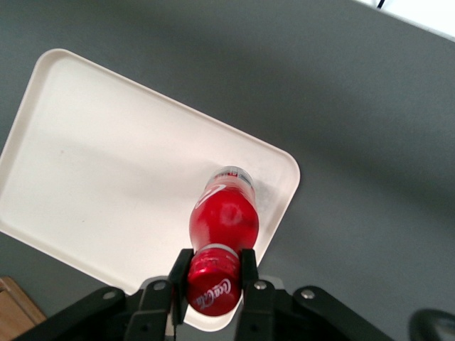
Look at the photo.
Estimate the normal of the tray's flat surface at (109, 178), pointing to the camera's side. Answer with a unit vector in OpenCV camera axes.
(-0.06, 0.05, -1.00)
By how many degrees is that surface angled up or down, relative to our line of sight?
5 degrees down
